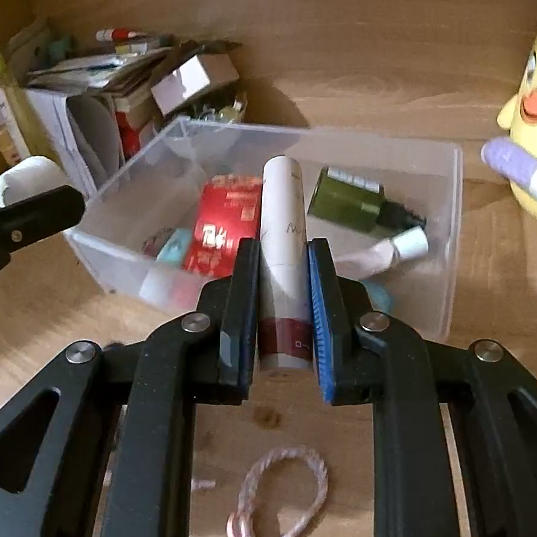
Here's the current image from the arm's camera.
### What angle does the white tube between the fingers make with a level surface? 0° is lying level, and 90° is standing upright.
2 degrees

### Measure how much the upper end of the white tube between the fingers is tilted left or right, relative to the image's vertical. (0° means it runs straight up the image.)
left by 1 degree

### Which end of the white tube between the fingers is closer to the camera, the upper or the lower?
the lower end

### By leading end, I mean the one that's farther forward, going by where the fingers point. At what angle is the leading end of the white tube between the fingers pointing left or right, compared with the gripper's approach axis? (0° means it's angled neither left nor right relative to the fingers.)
0 degrees

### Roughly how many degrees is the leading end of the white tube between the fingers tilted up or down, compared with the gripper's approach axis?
up by 18 degrees

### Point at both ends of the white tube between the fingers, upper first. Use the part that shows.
<281, 156> and <285, 372>

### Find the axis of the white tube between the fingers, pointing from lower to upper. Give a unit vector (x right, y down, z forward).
x=0.02, y=-0.76, z=0.65

